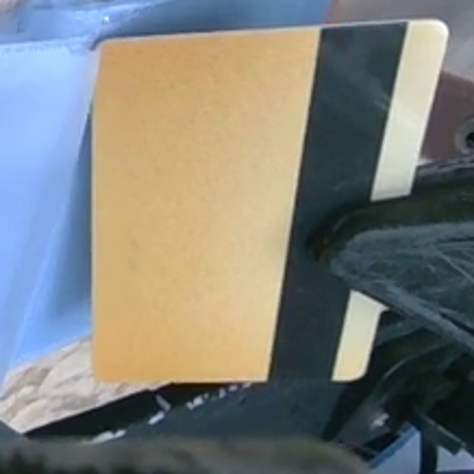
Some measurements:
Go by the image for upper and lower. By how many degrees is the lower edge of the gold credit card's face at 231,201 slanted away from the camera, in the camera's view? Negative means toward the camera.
33

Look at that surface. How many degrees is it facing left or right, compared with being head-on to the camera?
right by 14 degrees

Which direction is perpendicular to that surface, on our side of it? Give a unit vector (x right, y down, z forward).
[0.20, 0.56, -0.80]

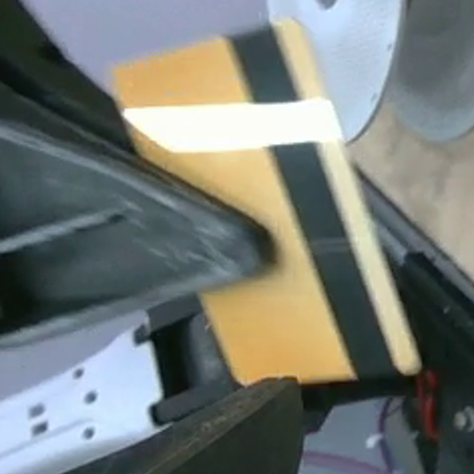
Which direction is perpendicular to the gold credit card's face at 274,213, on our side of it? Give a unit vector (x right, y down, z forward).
[-0.44, 0.29, -0.85]

